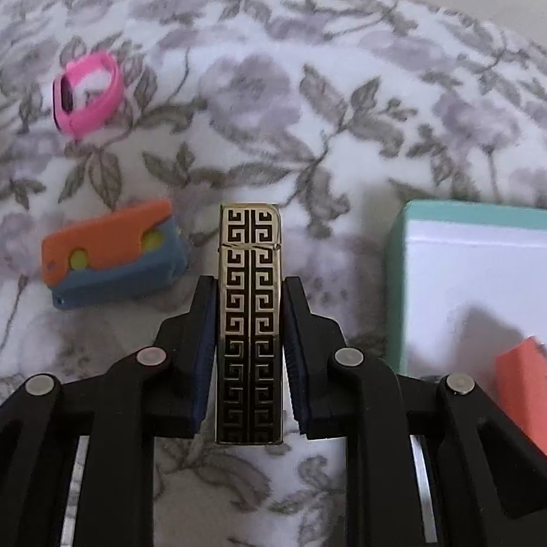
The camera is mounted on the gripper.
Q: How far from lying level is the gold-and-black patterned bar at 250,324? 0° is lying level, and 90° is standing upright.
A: 3 deg.
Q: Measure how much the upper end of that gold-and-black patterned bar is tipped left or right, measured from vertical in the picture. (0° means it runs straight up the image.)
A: 1 deg left.
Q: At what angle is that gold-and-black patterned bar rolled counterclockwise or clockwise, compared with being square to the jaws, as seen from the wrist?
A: 1 deg counterclockwise.
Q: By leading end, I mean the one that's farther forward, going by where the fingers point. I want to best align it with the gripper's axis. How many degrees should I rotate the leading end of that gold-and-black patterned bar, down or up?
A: Turn it 47 deg down.
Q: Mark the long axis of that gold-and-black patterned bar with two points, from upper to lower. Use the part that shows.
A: 248,204 and 251,444
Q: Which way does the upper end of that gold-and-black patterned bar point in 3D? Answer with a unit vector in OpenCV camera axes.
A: x=-0.04, y=-0.97, z=0.26
